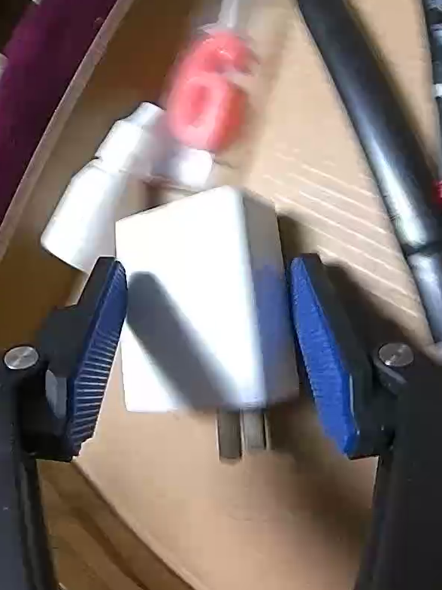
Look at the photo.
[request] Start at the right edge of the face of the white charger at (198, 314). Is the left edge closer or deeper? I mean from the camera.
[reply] Deeper.
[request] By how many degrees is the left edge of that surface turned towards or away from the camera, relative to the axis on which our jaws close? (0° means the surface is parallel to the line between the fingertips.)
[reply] 31° away from the camera.
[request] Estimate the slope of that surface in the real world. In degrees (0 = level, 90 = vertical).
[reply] 4°.
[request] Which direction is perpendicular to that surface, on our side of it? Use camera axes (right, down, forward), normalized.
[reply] (-0.49, 0.00, -0.87)
